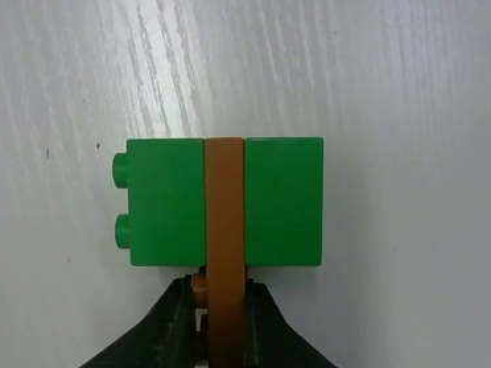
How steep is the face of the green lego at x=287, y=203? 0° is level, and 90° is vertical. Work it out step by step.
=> Normal (right, down, forward): [-0.01, 0.05, -1.00]
Up: [0.05, 0.02, -1.00]
Result: 4°
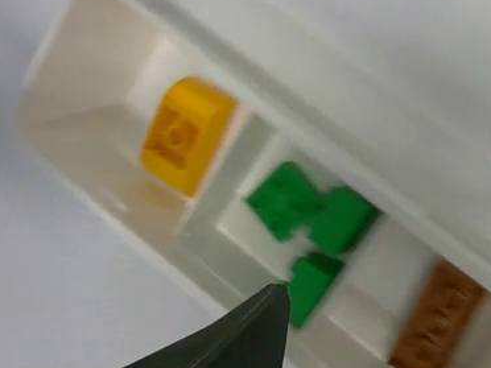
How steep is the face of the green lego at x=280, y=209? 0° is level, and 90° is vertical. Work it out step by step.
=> Normal (right, down, forward): [-0.39, -0.05, -0.92]
Up: [-0.49, 0.03, -0.87]
Result: 8°
